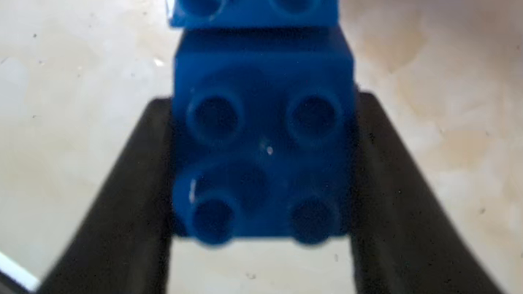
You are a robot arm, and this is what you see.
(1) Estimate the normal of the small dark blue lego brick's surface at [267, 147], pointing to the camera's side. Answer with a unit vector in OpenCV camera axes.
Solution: [0.02, 0.47, -0.88]
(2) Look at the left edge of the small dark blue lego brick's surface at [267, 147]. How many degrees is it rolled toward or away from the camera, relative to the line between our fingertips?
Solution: toward the camera by 1°
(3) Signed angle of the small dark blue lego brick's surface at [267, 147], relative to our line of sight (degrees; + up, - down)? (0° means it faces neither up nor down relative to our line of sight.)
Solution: -28
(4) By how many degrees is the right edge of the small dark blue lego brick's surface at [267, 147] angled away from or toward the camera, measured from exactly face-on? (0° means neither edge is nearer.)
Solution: away from the camera by 2°
